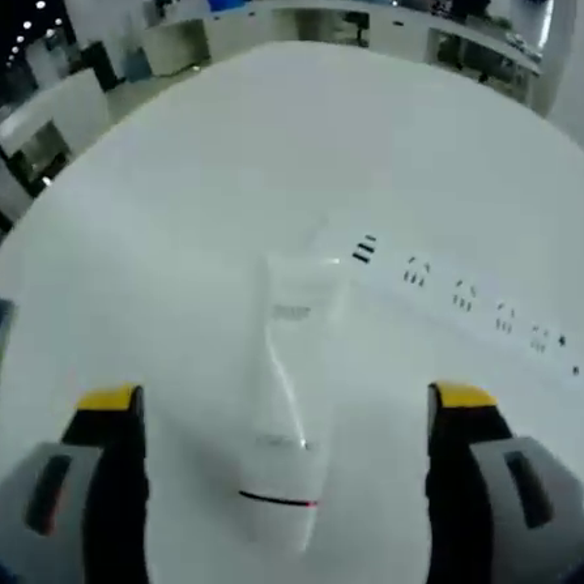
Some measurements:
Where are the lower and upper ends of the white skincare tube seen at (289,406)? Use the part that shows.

(273,550) and (303,256)

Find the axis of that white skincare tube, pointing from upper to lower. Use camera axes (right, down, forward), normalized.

[-0.09, 0.90, -0.42]

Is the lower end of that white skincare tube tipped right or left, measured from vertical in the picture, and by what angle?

6° left

